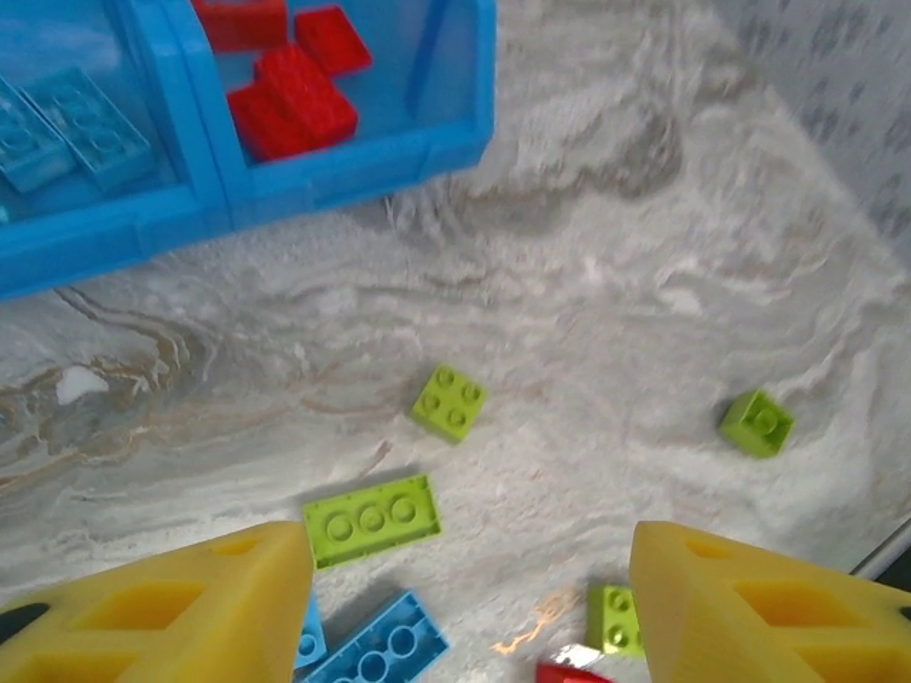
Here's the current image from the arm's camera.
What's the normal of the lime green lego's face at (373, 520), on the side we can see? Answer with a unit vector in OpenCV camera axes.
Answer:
x=0.27, y=-0.32, z=-0.91
